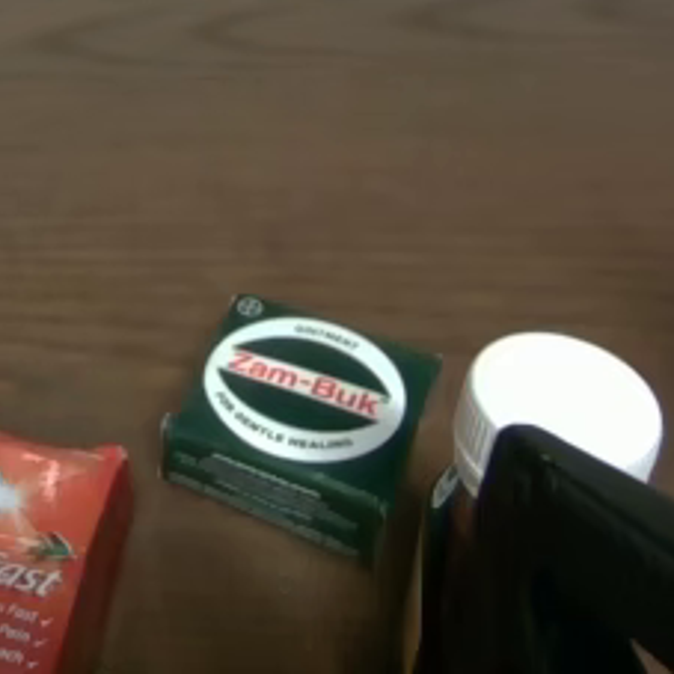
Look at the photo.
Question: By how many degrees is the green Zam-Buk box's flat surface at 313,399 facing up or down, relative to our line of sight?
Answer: up by 39°

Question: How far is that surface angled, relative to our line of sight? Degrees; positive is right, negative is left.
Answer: 3

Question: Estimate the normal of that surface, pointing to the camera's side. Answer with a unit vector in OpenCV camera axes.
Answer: x=0.05, y=-0.67, z=-0.74

